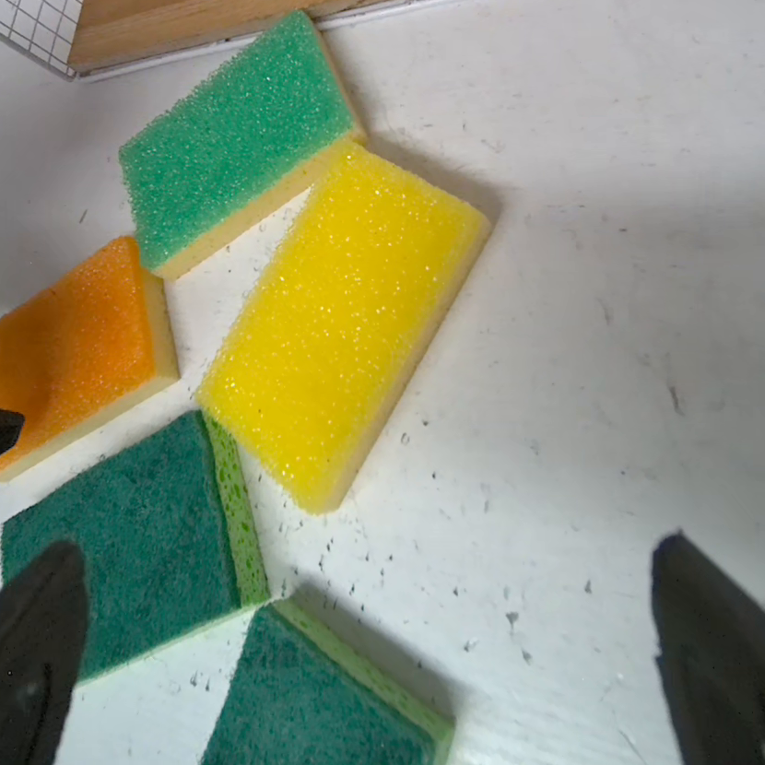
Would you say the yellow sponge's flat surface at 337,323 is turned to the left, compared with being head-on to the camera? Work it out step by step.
Normal (right, down, forward): [-0.41, -0.09, -0.91]
Result: yes
